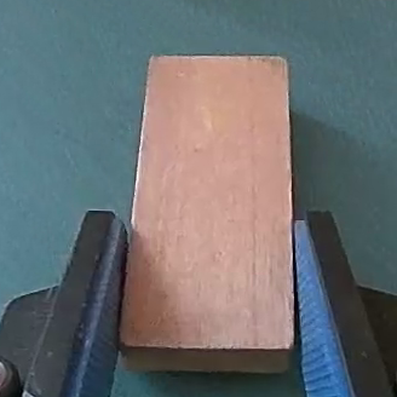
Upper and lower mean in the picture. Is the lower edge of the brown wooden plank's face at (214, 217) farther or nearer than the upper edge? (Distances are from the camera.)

Nearer.

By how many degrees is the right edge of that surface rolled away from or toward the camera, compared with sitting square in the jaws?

1 degree toward.

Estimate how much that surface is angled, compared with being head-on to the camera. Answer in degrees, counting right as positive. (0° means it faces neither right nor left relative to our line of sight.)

0

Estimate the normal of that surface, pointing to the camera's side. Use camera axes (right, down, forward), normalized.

(-0.02, -0.57, -0.82)

